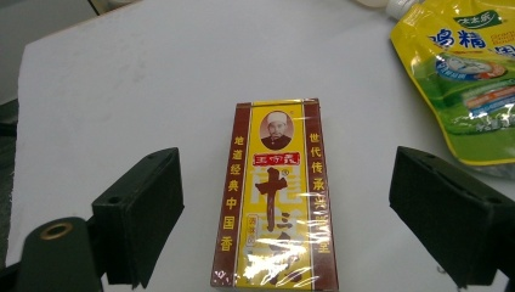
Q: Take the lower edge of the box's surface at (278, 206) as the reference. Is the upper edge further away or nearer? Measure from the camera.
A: Further away.
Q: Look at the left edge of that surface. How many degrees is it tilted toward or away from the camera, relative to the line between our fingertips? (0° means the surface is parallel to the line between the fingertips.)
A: 8° away from the camera.
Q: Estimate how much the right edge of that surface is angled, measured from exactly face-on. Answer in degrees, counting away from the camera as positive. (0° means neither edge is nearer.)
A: -4
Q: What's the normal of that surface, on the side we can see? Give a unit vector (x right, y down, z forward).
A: [-0.14, -0.59, -0.80]
